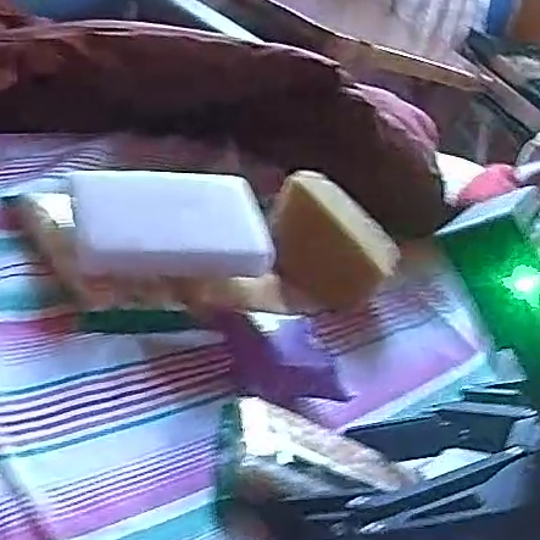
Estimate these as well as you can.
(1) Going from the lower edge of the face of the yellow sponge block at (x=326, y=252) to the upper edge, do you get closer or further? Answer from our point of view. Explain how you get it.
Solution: Normal (right, down, forward): x=-0.35, y=0.22, z=-0.91
Result: Closer
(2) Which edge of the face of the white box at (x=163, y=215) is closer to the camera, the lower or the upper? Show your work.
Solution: Normal (right, down, forward): x=0.34, y=-0.64, z=-0.68
Result: Lower
